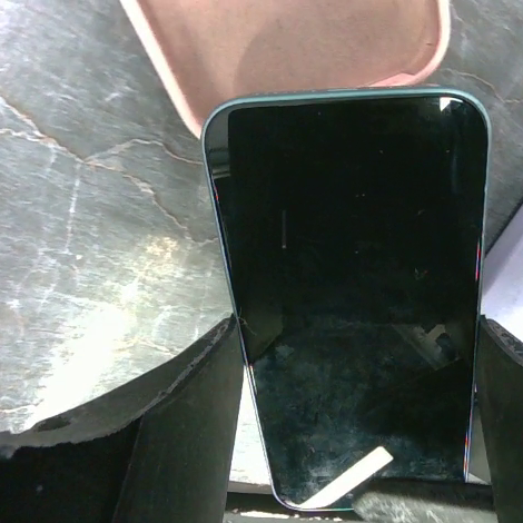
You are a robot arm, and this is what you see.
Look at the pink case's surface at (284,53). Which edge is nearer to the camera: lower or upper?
The upper edge
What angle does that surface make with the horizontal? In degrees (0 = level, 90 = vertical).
1°
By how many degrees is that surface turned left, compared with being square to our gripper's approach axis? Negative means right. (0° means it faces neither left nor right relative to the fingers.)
-20
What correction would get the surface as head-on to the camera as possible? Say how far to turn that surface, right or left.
Turn it 12° left
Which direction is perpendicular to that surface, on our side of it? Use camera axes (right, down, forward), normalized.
x=0.18, y=0.58, z=-0.80
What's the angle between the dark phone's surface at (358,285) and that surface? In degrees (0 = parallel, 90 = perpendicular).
25°
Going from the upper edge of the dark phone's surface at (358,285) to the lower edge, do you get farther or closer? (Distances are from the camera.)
Farther
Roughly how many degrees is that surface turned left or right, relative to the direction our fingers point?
1° left
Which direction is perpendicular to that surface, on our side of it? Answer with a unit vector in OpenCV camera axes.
x=-0.21, y=0.40, z=-0.89
